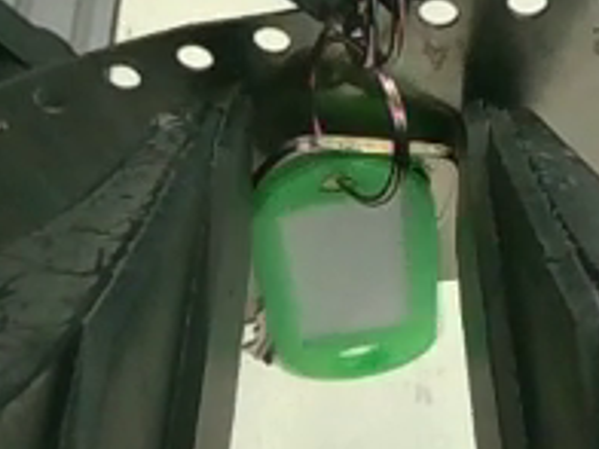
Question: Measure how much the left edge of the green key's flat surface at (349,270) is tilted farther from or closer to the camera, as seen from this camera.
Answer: Farther from the camera by 3°.

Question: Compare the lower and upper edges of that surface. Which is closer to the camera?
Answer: The upper edge.

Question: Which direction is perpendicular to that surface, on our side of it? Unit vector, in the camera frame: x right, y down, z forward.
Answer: x=-0.08, y=0.46, z=-0.88

